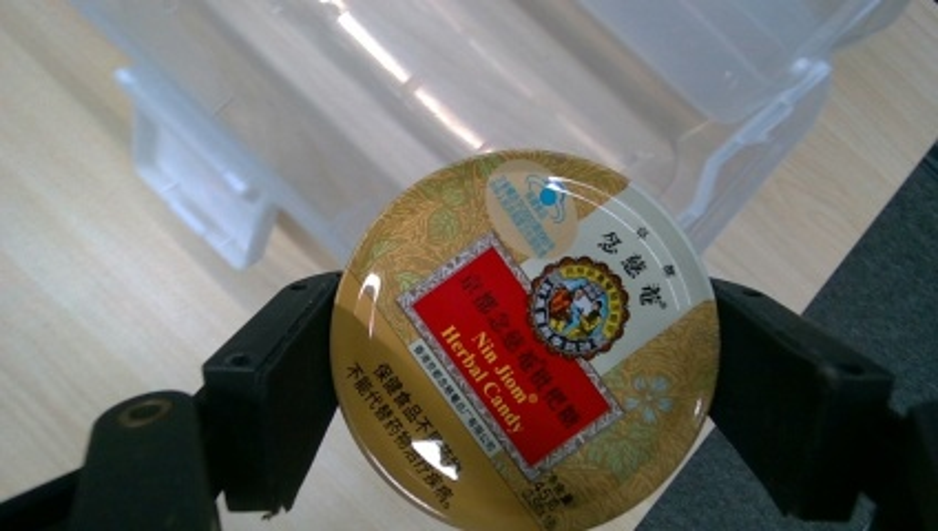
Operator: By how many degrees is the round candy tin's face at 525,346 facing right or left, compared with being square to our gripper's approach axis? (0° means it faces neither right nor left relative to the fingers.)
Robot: 0°
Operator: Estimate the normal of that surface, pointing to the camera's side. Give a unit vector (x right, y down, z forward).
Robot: x=0.01, y=0.00, z=-1.00
